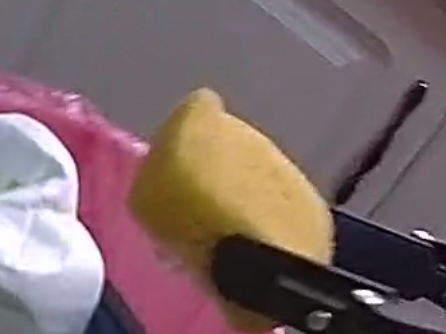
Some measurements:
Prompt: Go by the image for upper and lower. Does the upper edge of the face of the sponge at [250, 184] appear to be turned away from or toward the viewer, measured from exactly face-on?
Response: away from the viewer

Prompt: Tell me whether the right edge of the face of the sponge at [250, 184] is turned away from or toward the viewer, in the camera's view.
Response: away from the viewer

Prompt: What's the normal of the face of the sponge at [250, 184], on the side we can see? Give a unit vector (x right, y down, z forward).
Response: x=0.70, y=-0.52, z=-0.49

